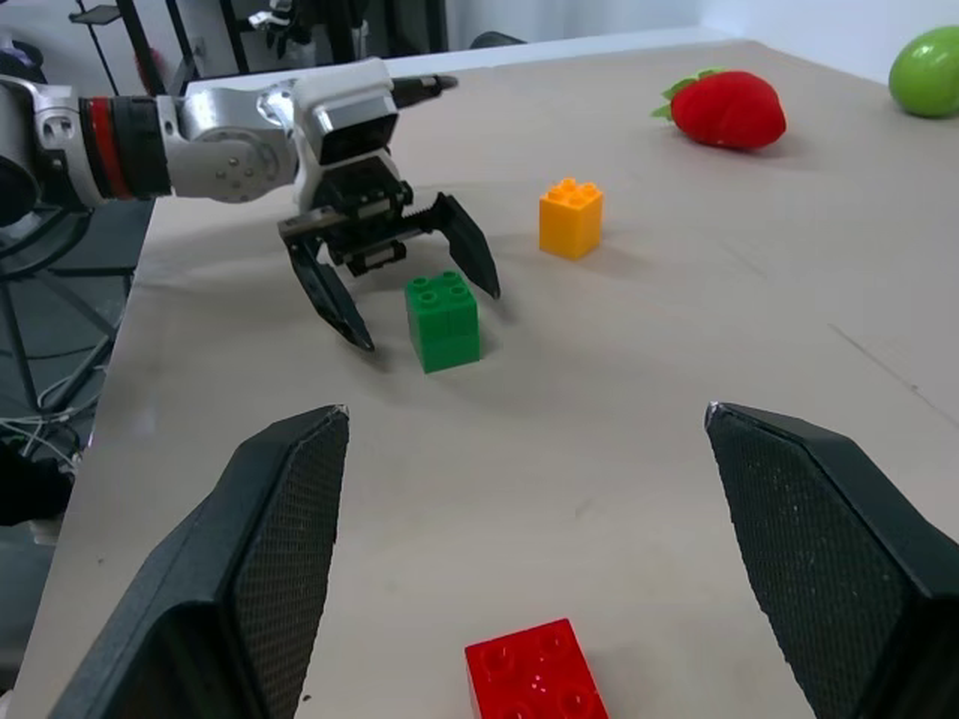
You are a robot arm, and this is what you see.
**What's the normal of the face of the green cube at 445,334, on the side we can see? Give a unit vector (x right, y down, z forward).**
(0.31, 0.54, -0.78)

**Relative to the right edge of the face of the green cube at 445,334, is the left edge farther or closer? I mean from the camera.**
Closer.

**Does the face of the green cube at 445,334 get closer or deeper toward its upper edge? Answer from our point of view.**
Closer.

